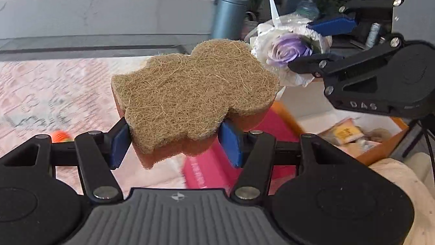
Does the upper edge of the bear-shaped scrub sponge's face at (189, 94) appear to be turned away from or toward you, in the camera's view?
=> Away
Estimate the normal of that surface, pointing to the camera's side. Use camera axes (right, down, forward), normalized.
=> (0.18, -0.53, -0.83)
